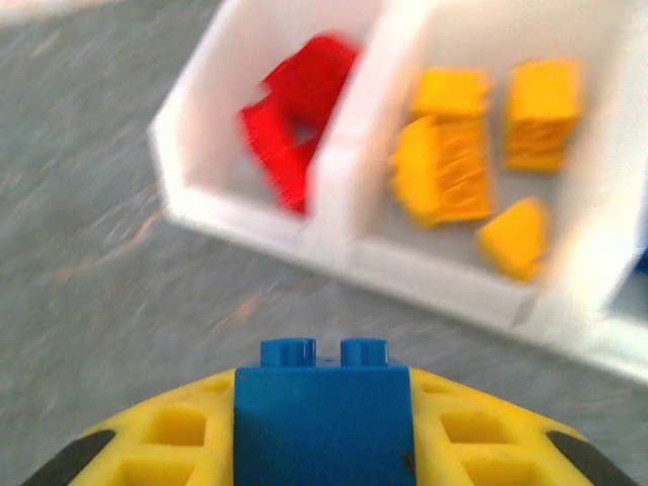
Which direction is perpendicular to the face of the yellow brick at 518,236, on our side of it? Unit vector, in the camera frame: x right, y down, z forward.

(-0.29, -0.32, -0.90)

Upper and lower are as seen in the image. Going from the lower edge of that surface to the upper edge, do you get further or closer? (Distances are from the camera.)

further

